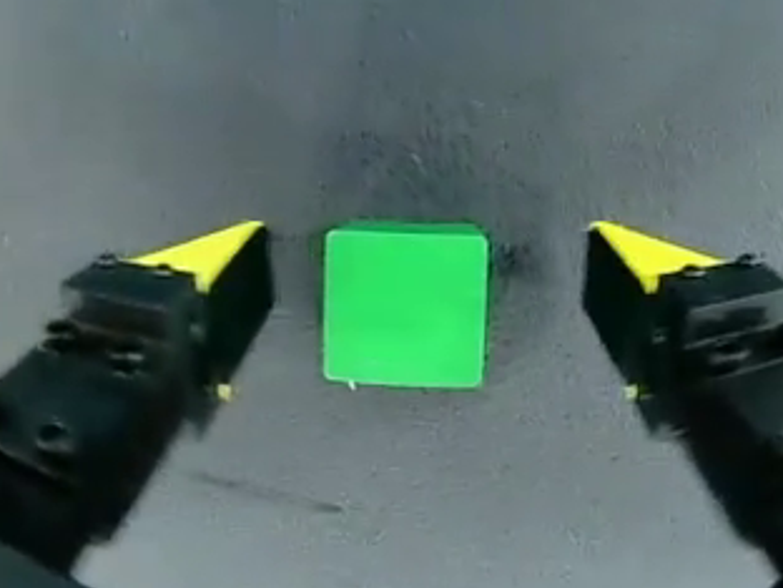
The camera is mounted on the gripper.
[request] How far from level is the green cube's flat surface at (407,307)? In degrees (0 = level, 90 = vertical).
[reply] 2°
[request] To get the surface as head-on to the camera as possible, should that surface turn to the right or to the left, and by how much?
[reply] turn it 3° to the right
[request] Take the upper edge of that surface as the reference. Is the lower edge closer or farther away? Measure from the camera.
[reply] farther away
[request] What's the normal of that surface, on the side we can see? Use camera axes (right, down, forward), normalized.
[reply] x=-0.09, y=0.18, z=-0.98
